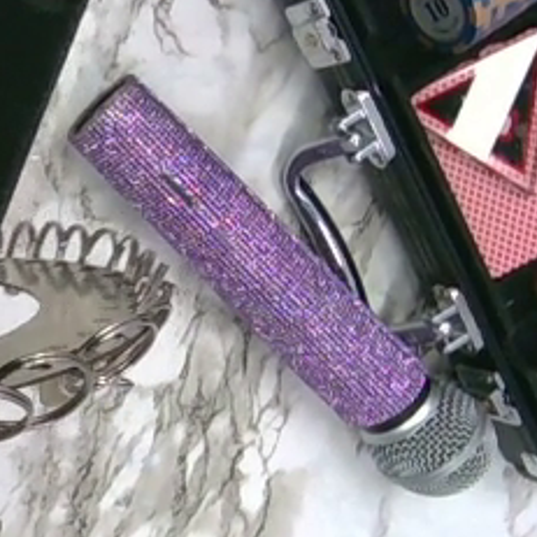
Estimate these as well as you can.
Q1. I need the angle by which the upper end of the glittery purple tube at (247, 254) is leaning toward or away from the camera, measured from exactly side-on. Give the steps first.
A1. Ends: upper (100, 102); lower (403, 418)
Axis, lower to upper (right, down, forward): x=-0.62, y=-0.69, z=-0.38
Result: Toward by 22°.

